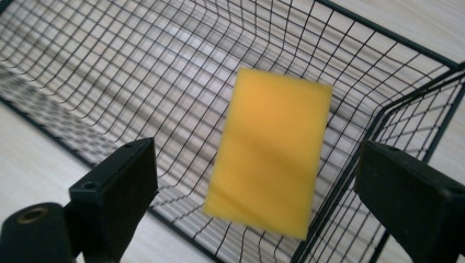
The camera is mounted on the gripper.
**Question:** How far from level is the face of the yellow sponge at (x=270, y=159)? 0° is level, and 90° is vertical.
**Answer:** 4 deg.

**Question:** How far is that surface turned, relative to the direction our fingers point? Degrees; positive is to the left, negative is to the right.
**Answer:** 6

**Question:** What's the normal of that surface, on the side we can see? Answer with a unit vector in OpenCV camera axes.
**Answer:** (-0.08, -0.24, -0.97)

